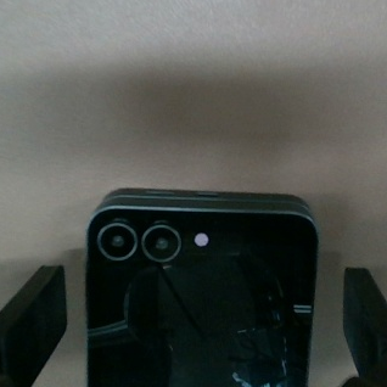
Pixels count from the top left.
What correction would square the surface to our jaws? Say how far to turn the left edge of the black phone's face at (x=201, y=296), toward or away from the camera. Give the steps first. Normal (right, down, forward): [-0.05, 0.30, -0.95]
Line between the fingertips: [1.00, -0.01, -0.09]
Result: turn it 2° away from the camera
